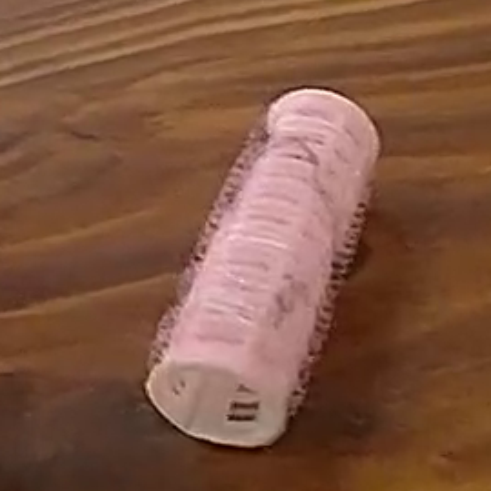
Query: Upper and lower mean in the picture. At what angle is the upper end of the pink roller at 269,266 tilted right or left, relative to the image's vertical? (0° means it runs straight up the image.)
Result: Right by 20 degrees
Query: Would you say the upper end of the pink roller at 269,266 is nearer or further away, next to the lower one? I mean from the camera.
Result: Further away
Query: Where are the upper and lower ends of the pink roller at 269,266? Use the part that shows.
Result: 335,93 and 206,441
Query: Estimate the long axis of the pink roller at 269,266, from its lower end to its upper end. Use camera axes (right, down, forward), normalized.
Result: x=0.30, y=-0.74, z=0.60
